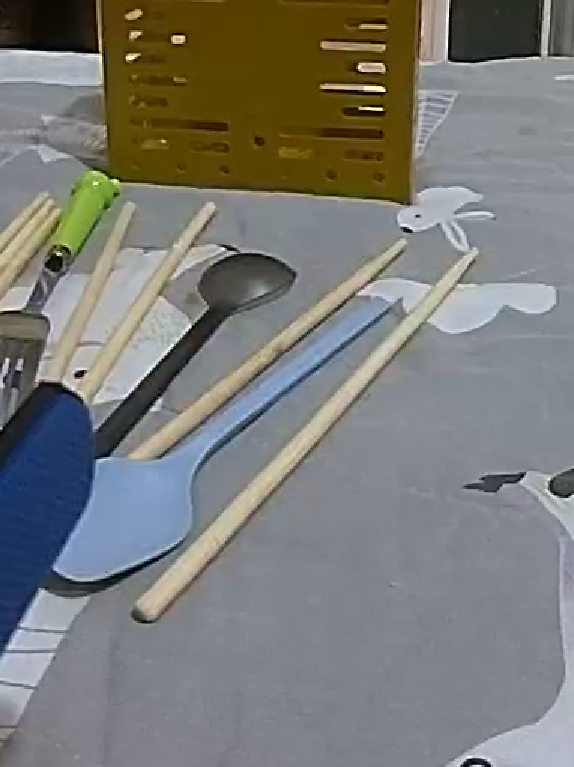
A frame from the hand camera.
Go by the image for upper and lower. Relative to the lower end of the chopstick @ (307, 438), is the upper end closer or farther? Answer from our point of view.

farther

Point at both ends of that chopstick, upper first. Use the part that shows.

(475, 251) and (137, 619)

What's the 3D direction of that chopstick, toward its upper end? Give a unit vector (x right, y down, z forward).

[0.51, -0.50, 0.70]

